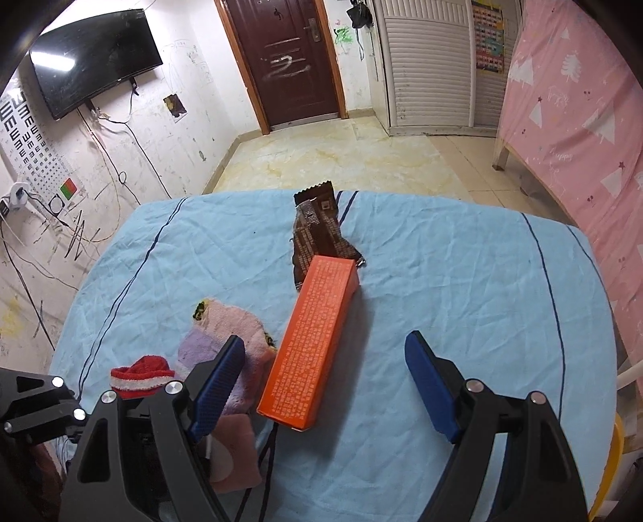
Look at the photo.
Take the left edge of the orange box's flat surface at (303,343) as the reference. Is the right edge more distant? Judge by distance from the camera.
no

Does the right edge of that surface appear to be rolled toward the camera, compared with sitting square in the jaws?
yes

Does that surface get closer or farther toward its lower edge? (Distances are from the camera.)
closer

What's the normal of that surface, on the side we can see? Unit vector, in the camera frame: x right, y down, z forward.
(-0.16, -0.59, -0.79)

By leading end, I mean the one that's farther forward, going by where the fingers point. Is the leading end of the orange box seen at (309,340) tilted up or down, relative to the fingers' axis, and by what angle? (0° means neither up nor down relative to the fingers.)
44 degrees up

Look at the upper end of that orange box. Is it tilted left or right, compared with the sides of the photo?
right

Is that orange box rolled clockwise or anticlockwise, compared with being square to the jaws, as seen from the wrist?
clockwise

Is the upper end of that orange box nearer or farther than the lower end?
farther

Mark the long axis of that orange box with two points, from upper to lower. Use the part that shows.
(336,254) and (282,424)

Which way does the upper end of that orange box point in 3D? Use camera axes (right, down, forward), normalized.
(0.27, -0.79, 0.54)

